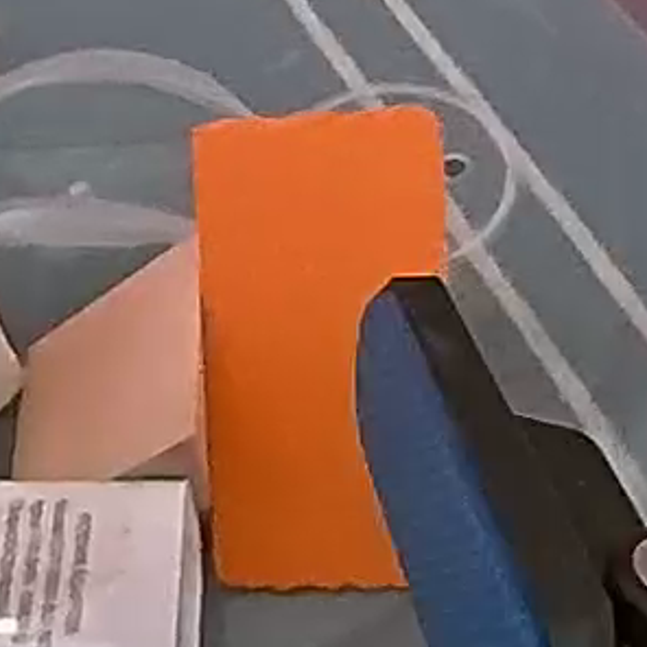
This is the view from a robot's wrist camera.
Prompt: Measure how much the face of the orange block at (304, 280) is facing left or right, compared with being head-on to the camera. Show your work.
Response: Normal (right, down, forward): x=-0.01, y=0.16, z=-0.99
Result: 2 degrees left

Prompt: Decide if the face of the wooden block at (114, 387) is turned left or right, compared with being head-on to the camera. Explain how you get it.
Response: Normal (right, down, forward): x=-0.62, y=-0.38, z=-0.69
Result: left

